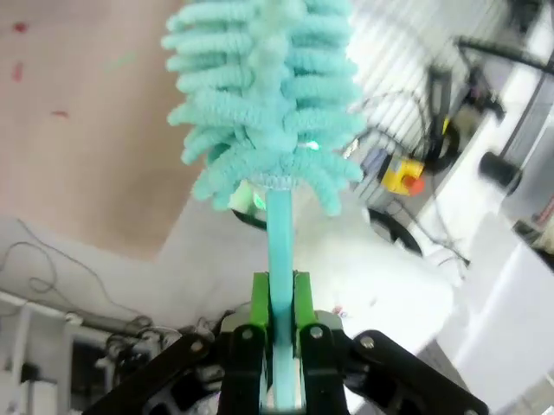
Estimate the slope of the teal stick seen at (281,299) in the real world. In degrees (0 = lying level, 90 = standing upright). 21°.
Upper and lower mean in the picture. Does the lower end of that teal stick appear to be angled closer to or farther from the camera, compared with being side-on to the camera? Farther from the camera.
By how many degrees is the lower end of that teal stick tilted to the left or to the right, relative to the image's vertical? 1° to the right.
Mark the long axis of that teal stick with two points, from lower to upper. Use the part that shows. (283,409) and (280,189)
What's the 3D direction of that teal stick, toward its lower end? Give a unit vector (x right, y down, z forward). (0.02, 0.98, 0.21)
